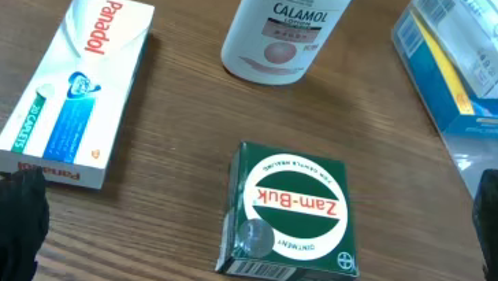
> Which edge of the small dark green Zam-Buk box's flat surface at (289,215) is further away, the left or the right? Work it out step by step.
Normal (right, down, forward): x=0.24, y=-0.49, z=-0.83
Result: Right
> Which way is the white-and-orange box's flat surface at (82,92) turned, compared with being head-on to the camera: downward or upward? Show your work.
Normal (right, down, forward): x=0.27, y=-0.49, z=-0.83
Result: Up
